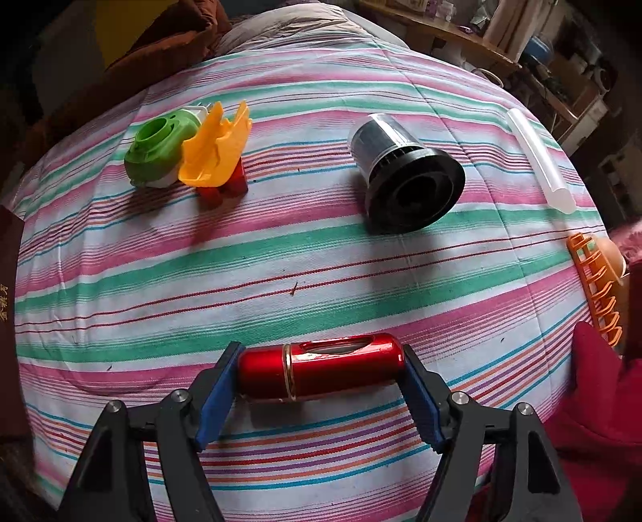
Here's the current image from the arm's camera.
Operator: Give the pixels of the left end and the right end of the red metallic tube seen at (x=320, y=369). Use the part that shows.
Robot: (x=236, y=378) and (x=403, y=353)
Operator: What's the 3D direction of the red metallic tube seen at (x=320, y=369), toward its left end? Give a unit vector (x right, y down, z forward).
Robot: [-0.99, 0.11, -0.12]
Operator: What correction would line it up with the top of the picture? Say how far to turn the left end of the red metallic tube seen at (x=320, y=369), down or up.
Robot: Turn it up by 8 deg.
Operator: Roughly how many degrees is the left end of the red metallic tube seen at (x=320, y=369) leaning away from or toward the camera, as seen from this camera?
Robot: Toward by 4 deg.
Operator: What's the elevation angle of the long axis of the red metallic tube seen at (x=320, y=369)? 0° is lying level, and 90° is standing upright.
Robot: 1 deg.
